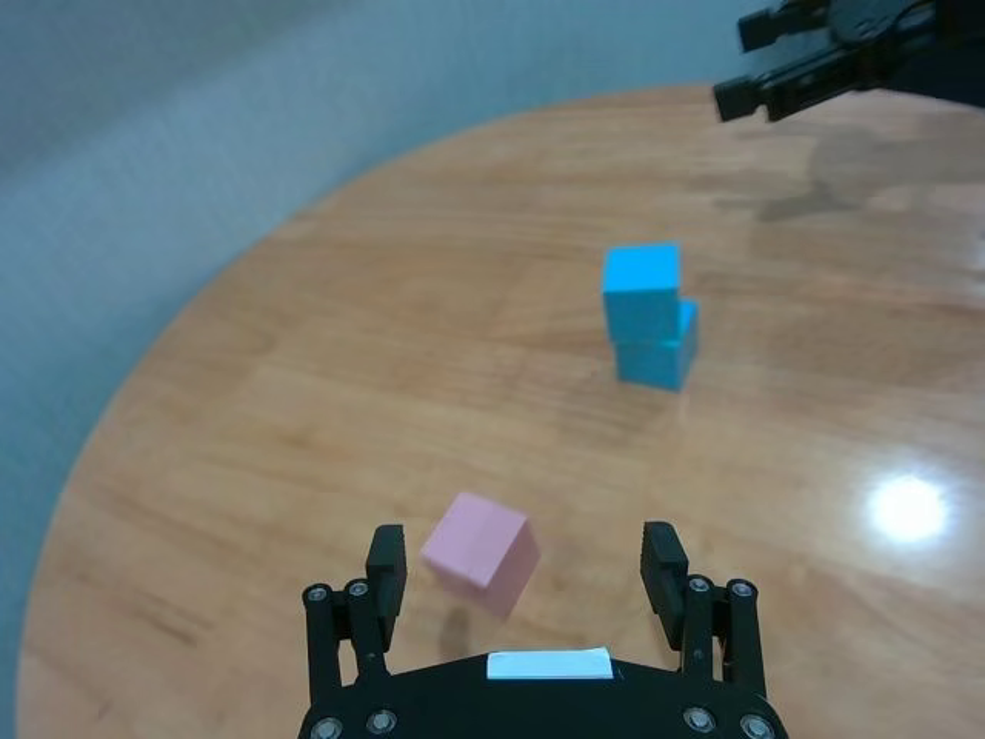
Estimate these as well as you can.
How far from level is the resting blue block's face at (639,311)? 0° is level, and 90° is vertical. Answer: 88°.
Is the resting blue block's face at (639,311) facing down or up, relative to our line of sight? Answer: Down.
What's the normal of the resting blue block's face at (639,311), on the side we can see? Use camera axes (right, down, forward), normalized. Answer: [-0.23, 0.75, -0.62]
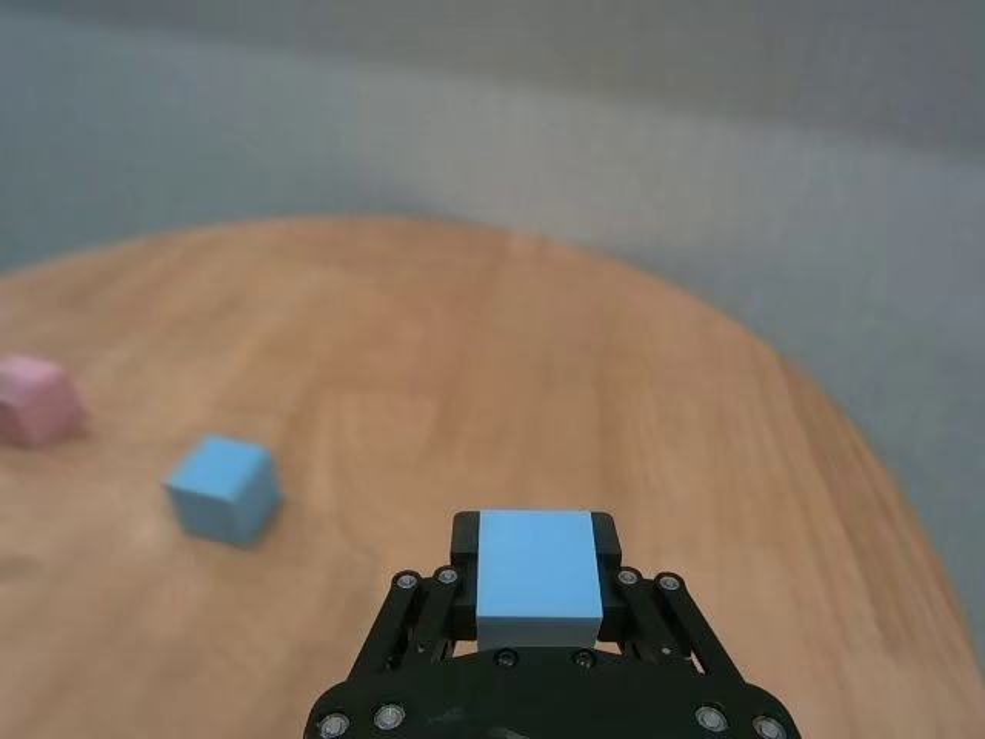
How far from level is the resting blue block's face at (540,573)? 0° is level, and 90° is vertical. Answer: 6°.
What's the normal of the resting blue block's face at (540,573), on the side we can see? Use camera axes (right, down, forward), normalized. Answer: [0.01, -0.75, -0.66]
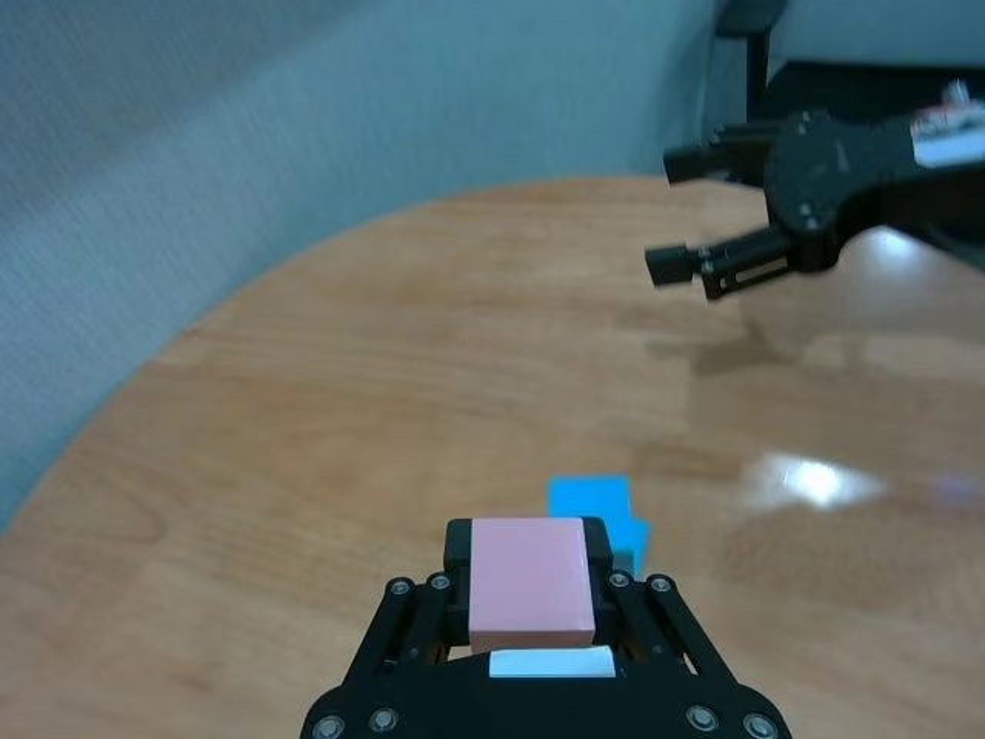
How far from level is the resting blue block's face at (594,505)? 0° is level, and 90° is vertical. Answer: 1°.
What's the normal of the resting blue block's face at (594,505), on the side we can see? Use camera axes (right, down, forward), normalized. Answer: [-0.20, -0.65, -0.74]
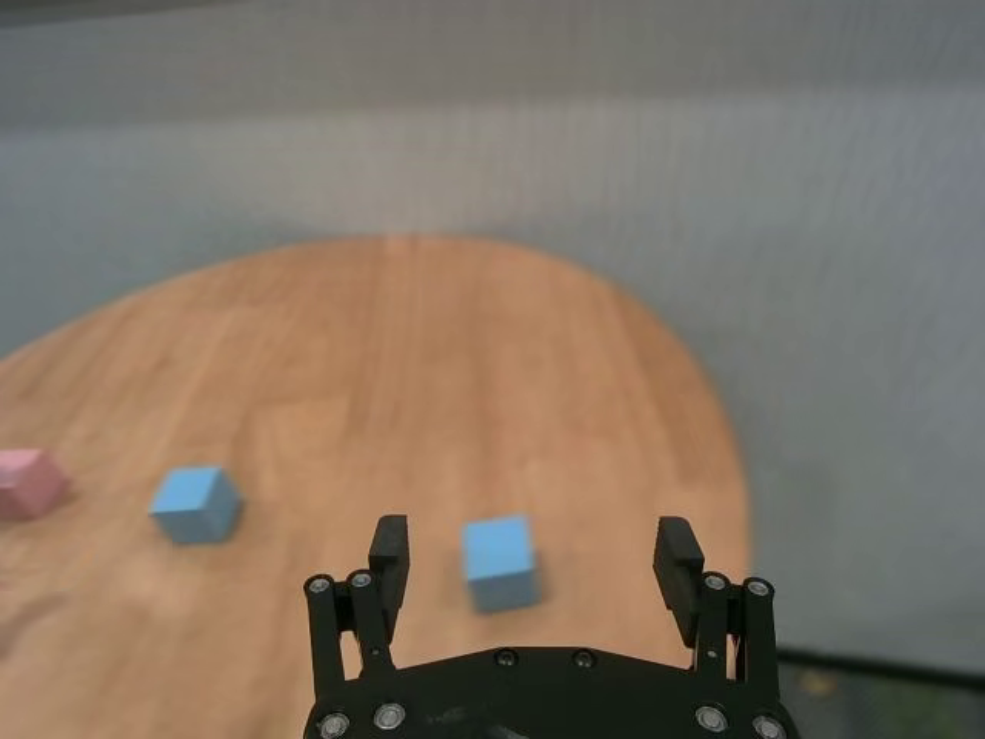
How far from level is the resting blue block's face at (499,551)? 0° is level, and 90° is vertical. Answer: 0°.
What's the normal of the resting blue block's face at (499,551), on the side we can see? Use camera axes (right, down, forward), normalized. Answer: [-0.12, -0.76, -0.63]
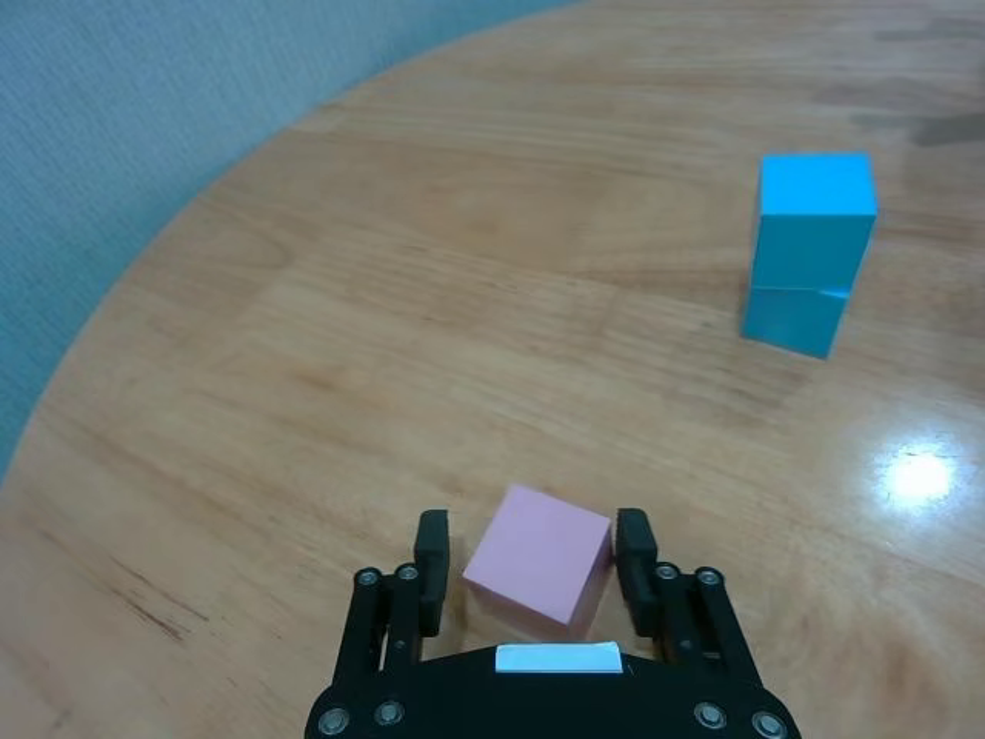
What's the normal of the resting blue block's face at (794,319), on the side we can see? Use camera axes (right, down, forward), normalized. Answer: [-0.49, 0.73, -0.47]
